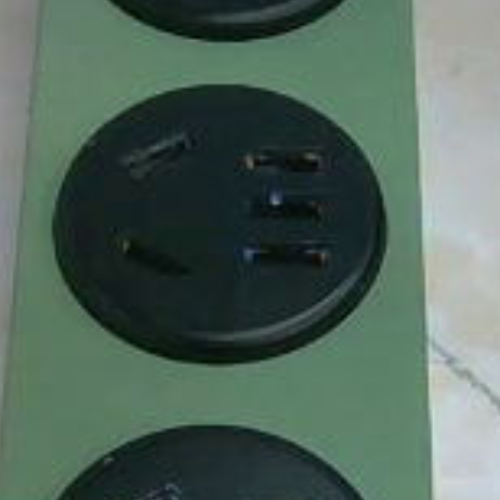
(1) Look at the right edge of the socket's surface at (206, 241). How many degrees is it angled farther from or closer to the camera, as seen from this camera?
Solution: 0 degrees.
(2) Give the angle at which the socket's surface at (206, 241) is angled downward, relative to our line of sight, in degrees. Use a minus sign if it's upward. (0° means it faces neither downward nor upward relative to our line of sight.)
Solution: -37
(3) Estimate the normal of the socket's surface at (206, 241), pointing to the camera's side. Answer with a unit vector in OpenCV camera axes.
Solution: [0.03, -0.60, -0.80]
